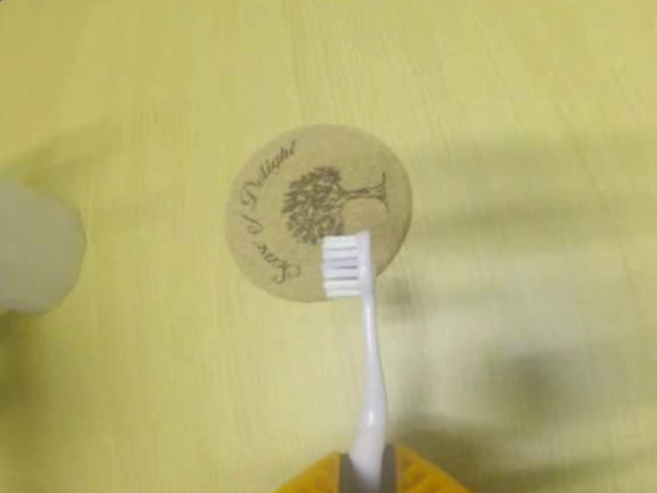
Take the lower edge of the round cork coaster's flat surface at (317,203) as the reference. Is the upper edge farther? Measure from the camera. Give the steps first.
Normal (right, down, forward): [-0.25, -0.31, -0.92]
Result: Yes.
